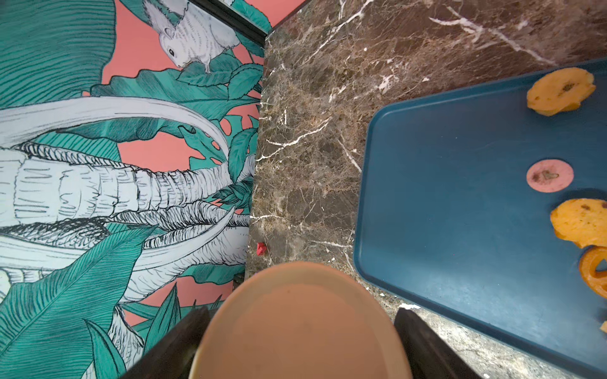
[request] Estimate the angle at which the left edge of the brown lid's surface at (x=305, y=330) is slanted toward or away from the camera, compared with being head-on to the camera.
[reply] 4° away from the camera
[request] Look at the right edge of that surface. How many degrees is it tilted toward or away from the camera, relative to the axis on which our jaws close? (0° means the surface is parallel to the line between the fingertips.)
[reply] 5° toward the camera
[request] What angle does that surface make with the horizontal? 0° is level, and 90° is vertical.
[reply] 48°
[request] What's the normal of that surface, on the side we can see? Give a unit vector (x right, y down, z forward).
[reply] x=-0.07, y=-0.57, z=-0.82
